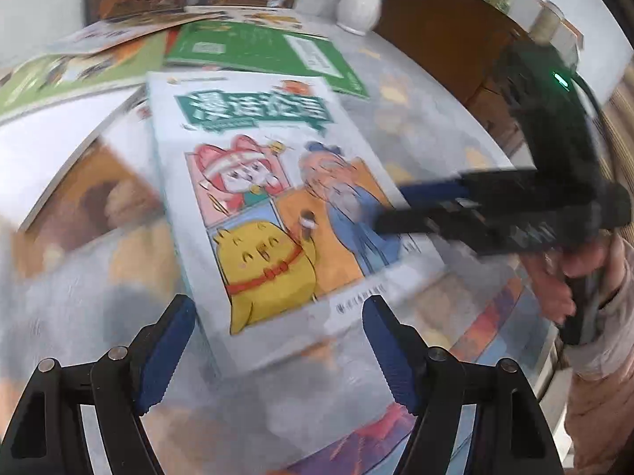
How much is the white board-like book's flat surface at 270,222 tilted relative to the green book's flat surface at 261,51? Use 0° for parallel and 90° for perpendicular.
5°
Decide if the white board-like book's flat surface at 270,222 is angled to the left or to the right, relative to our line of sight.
right
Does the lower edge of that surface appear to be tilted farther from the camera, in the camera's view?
no
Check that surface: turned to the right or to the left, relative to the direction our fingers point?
right
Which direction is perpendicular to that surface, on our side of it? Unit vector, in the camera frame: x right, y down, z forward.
[0.40, -0.40, -0.82]
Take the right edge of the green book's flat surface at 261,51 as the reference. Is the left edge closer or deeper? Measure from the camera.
closer
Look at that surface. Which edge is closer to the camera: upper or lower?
lower
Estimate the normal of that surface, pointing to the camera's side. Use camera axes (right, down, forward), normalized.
[0.41, -0.48, -0.78]
